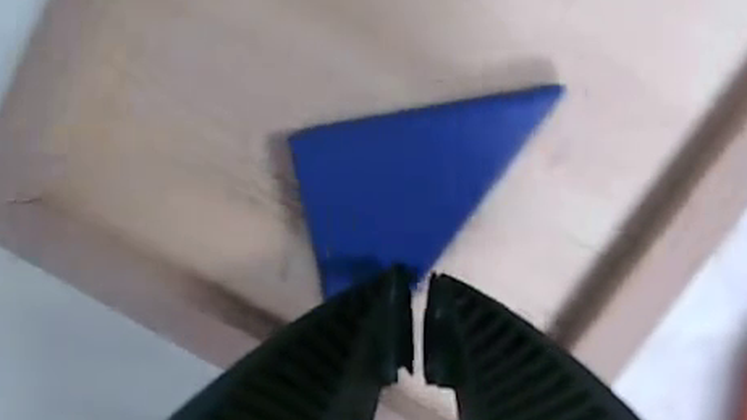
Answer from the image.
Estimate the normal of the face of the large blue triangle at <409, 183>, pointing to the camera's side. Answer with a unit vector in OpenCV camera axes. x=-0.17, y=0.29, z=-0.94
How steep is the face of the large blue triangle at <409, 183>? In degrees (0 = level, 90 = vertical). 2 degrees
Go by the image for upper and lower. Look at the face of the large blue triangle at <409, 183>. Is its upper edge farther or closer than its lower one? closer
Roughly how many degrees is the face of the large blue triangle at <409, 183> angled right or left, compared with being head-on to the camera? left by 7 degrees
